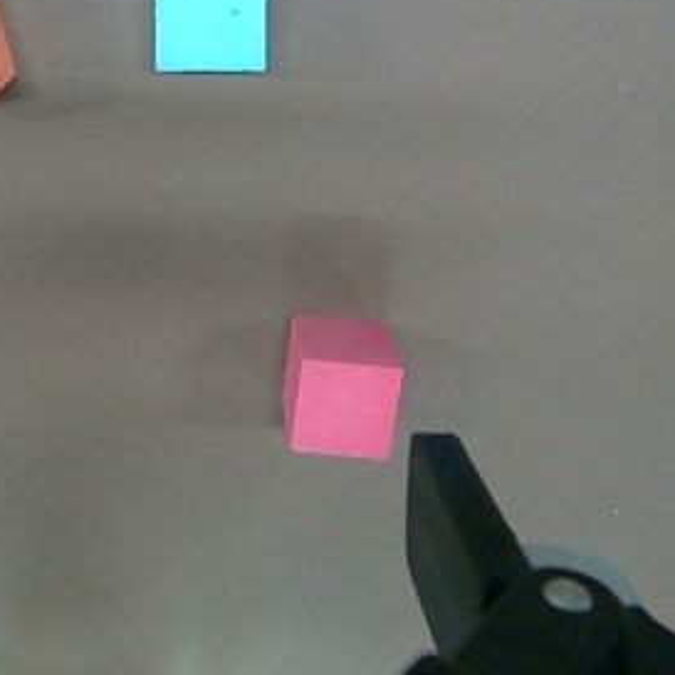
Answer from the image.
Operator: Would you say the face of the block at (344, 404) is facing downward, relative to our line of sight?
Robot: Yep
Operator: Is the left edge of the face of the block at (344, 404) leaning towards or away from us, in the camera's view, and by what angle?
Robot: Towards us by 8°
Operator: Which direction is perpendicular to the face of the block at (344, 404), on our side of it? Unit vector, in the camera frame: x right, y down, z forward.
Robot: x=0.12, y=0.43, z=-0.89
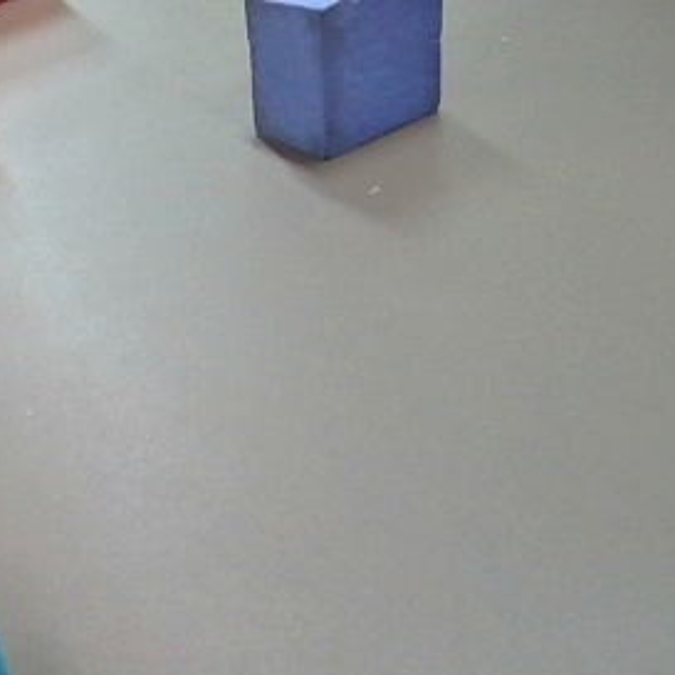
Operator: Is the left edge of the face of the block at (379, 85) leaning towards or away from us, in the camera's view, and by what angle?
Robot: Towards us by 39°
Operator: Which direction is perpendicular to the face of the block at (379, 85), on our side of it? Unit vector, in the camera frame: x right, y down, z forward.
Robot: x=0.59, y=0.42, z=-0.69
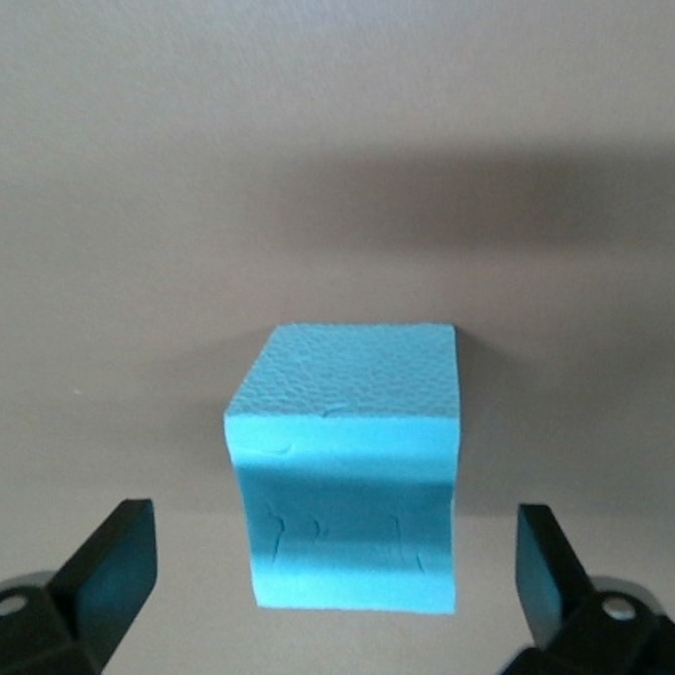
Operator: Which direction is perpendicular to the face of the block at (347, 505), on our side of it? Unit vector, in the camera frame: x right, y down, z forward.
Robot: x=-0.14, y=0.39, z=-0.91
